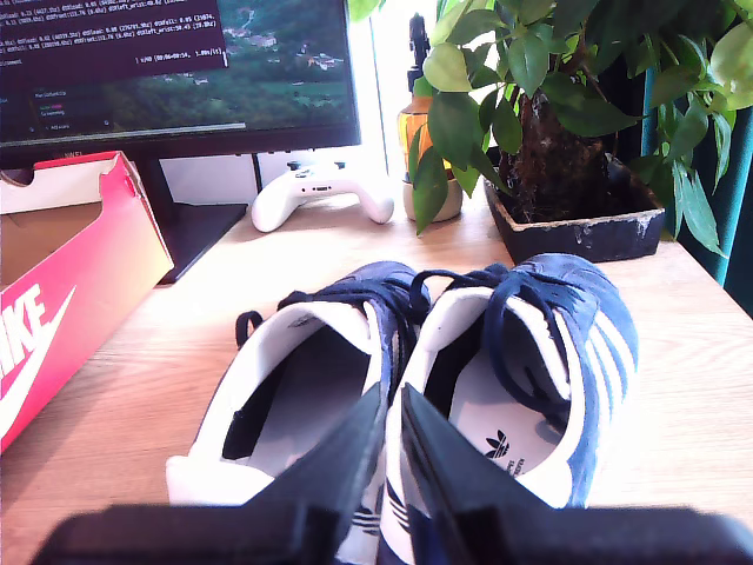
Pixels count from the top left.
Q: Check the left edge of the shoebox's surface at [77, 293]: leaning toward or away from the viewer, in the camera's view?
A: Toward
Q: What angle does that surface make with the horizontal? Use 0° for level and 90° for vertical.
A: 86 degrees
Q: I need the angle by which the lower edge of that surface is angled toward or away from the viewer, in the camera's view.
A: 2 degrees away
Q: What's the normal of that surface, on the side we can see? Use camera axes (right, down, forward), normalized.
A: (0.99, 0.01, -0.13)
